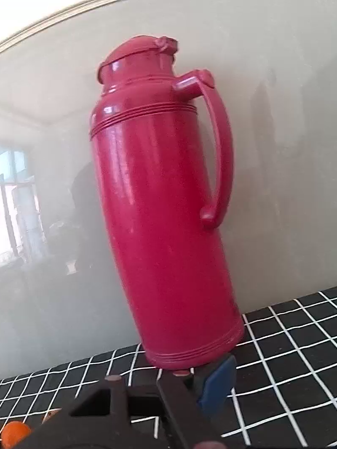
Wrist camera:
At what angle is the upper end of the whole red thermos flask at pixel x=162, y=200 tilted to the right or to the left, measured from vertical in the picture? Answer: 9 degrees to the left
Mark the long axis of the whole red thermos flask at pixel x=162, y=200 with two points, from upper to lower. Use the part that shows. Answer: x=148, y=34 and x=202, y=365
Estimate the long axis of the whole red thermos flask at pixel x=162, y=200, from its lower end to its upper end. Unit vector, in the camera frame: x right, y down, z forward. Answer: x=-0.21, y=-0.98, z=-0.04
